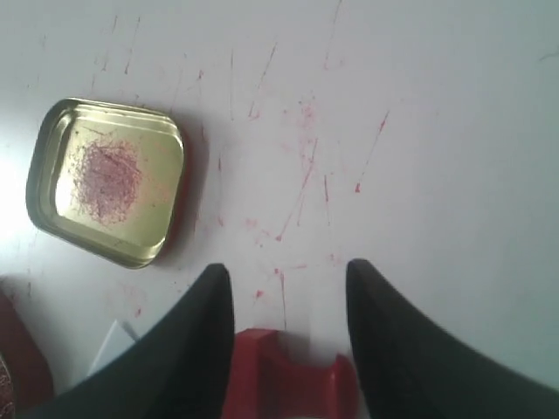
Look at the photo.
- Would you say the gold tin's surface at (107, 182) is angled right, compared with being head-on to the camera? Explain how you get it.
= Normal (right, down, forward): x=-0.49, y=-0.12, z=-0.86
Result: No.
